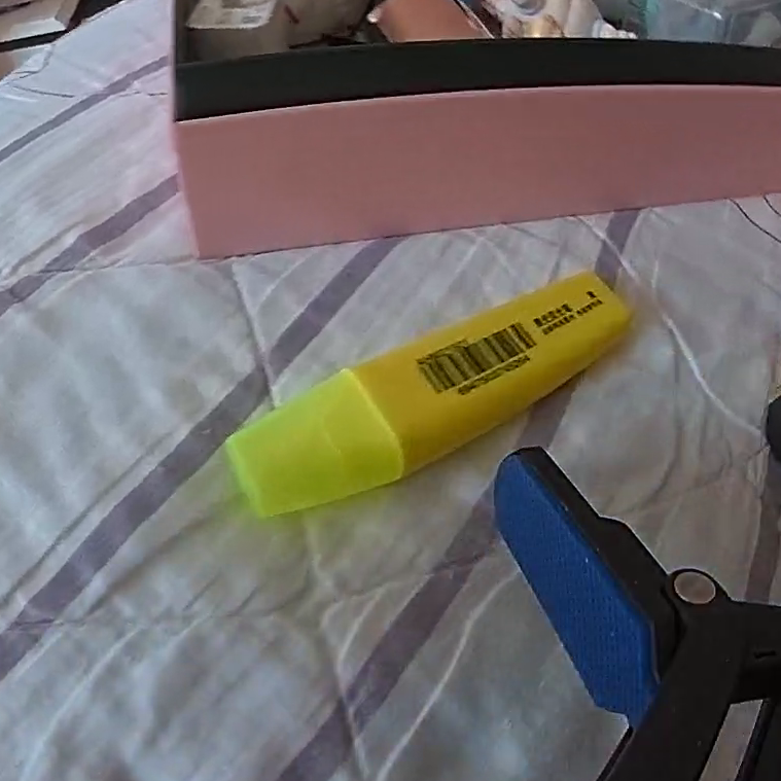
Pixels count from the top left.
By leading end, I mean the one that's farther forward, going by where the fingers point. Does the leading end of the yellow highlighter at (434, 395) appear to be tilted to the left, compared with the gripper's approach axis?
No
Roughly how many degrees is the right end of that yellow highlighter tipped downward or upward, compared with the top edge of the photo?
Up by 27°
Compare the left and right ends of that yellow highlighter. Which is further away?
Right
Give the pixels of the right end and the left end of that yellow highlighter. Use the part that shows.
(620, 289) and (238, 487)
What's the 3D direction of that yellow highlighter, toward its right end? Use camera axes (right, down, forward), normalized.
(0.83, -0.39, 0.39)
